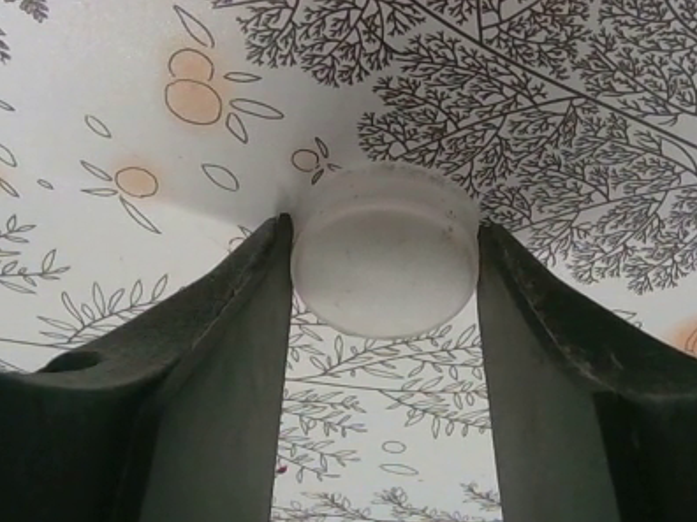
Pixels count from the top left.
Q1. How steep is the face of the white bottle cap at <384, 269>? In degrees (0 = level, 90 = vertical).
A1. 3°

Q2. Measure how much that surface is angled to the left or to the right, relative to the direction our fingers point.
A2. 0°

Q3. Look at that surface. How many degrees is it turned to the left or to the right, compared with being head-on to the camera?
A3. left by 1°

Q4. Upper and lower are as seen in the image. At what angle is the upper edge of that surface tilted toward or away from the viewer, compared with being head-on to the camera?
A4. toward by 41°

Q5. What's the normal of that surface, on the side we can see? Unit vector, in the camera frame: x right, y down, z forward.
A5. x=-0.06, y=0.64, z=-0.77

